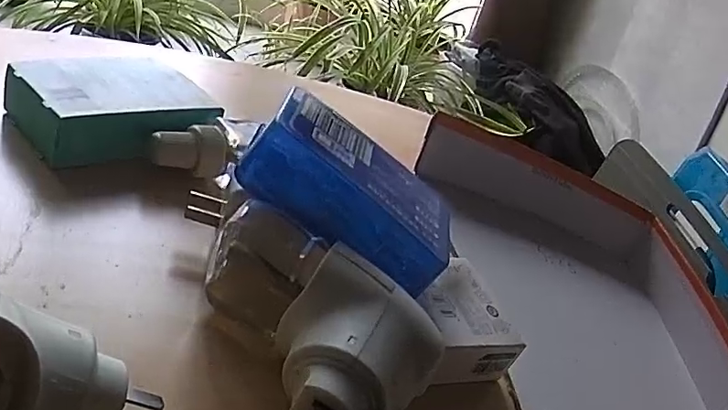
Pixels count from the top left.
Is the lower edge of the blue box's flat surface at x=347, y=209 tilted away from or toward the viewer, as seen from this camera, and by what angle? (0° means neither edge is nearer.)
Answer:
23° away
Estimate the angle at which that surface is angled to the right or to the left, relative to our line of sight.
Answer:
8° left
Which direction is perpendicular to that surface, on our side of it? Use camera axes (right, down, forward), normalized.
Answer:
[-0.10, 0.38, -0.92]
